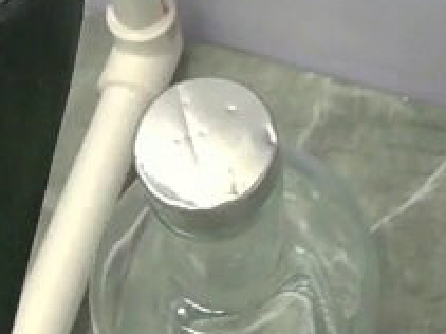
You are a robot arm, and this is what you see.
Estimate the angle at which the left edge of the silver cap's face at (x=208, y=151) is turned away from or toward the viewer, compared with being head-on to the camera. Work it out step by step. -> Normal (right, down, forward): [-0.08, -0.36, -0.93]
Result: Away from the viewer by 6 degrees
